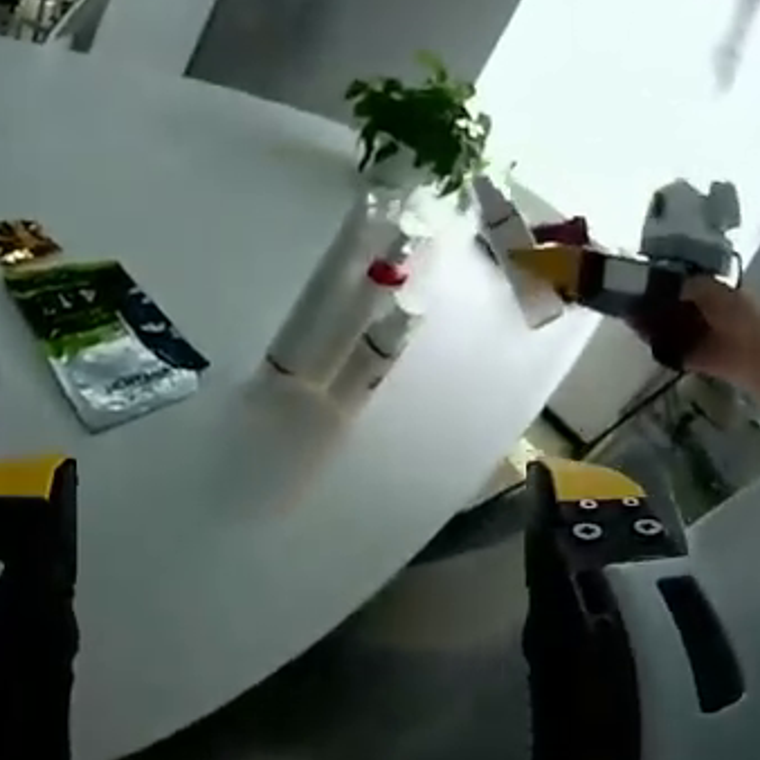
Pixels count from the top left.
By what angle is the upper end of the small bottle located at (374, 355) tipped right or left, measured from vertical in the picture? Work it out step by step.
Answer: Ends: upper (410, 305); lower (337, 404)
Result: 36 degrees right
